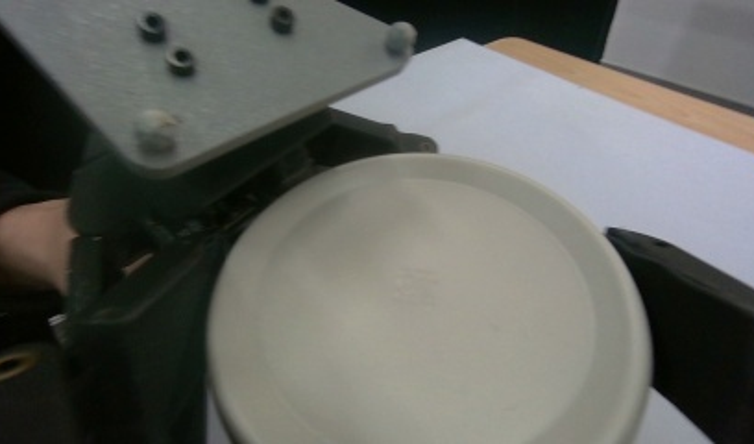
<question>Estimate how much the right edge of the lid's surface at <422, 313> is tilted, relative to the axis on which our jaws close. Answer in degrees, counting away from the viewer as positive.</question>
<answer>-2</answer>
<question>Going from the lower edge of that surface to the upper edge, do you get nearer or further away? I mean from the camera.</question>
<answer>further away</answer>
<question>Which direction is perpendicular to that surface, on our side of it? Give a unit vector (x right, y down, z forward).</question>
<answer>(-0.01, -0.65, -0.76)</answer>
